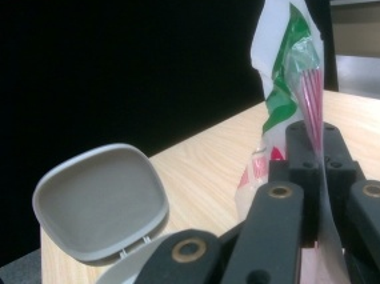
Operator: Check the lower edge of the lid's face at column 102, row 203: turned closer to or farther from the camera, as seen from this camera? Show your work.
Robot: Normal (right, down, forward): [0.39, 0.25, -0.89]
Result: farther from the camera
